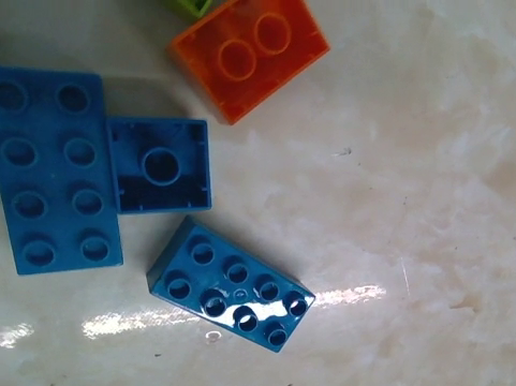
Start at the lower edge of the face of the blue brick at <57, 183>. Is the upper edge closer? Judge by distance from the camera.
Yes.
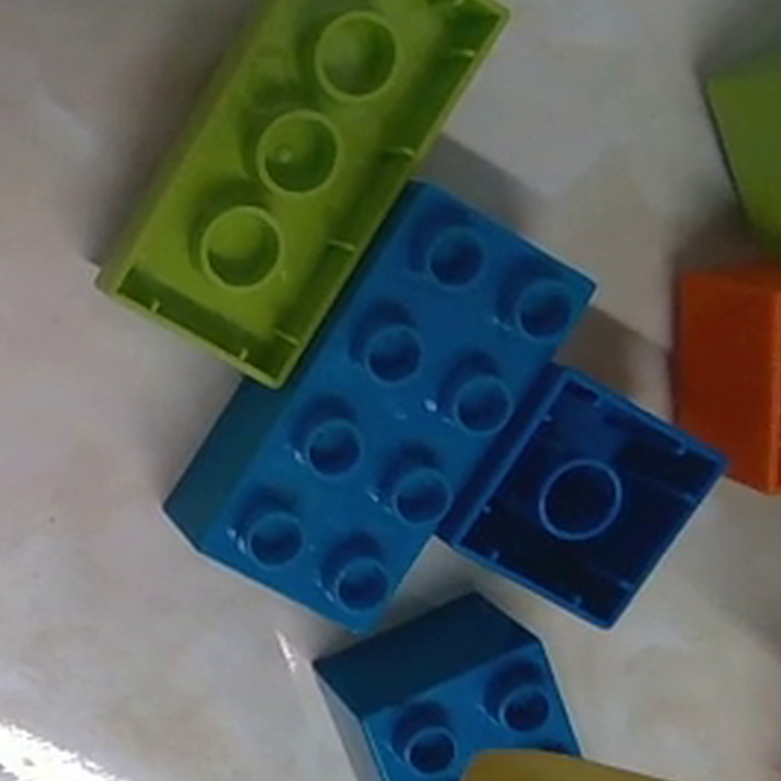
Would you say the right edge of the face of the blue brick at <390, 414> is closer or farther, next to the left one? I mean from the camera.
Farther.
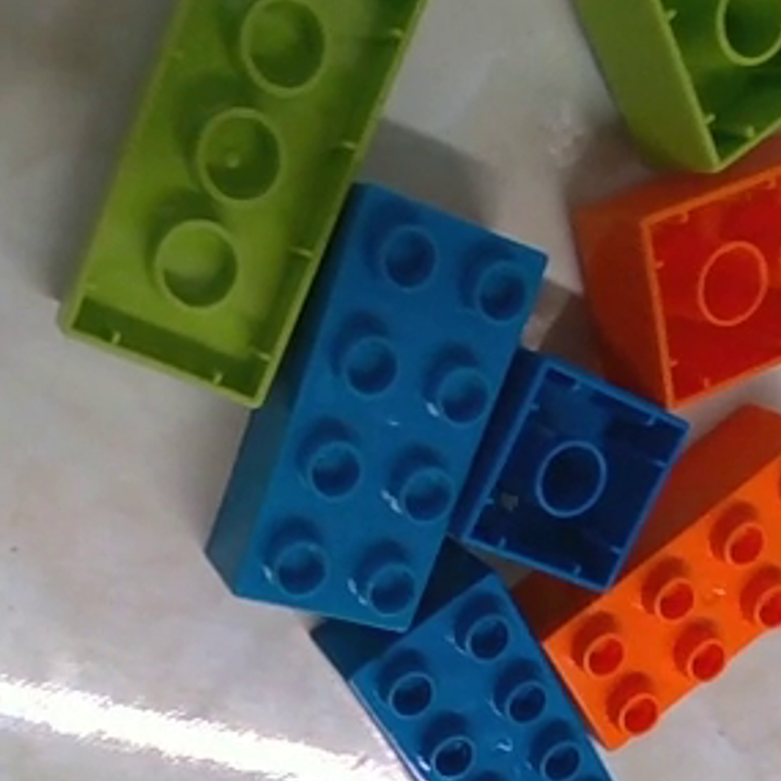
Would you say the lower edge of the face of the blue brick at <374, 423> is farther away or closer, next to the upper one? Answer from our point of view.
Farther away.
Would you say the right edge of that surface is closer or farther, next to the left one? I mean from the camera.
Farther.
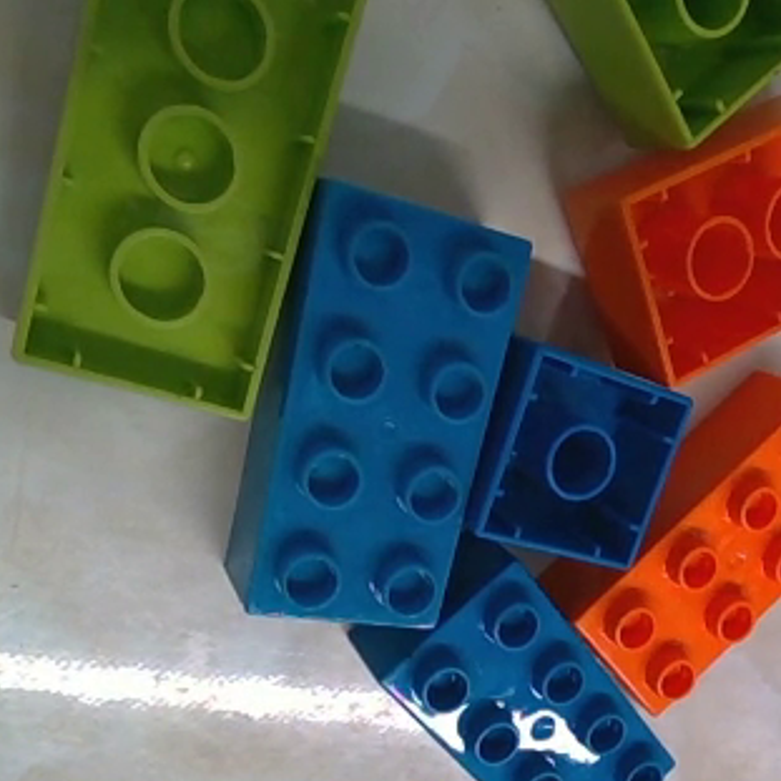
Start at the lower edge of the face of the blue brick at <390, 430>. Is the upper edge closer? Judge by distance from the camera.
Yes.
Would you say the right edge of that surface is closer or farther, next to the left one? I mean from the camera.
Farther.
